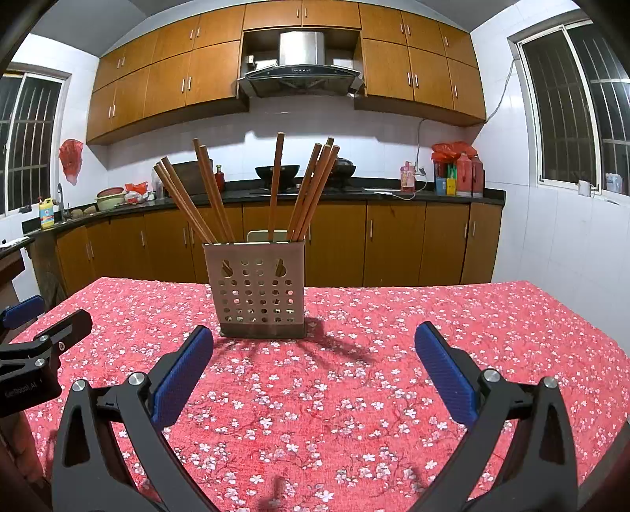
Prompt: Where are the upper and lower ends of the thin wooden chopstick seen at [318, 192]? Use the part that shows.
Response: [337, 145] and [299, 240]

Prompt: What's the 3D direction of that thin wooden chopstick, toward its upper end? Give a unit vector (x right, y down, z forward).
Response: [0.33, -0.73, -0.60]

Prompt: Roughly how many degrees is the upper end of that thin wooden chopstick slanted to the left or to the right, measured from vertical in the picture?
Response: 22 degrees to the right

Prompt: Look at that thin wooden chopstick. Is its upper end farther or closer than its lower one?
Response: closer

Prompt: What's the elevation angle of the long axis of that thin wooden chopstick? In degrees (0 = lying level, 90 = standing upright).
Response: 62 degrees

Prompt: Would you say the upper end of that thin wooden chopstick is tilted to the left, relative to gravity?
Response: no

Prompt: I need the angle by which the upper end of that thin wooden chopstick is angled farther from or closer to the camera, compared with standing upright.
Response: 21 degrees closer to the camera

